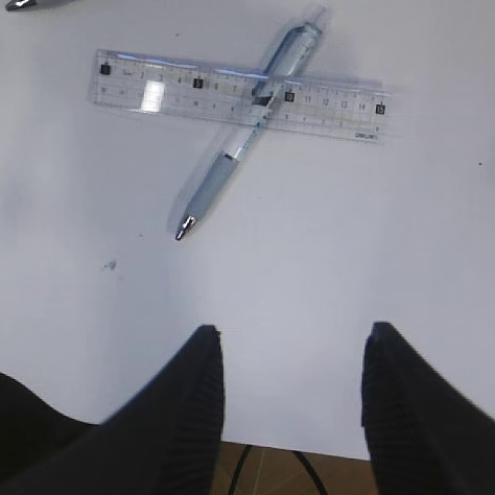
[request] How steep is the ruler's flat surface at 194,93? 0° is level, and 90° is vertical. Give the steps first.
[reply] Normal (right, down, forward): x=-0.05, y=0.19, z=-0.98
Up: x=0.01, y=0.19, z=-0.98
Result: 4°
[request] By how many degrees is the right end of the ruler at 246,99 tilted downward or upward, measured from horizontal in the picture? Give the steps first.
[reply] Ends: right 390,118; left 91,77
Result: 8° down
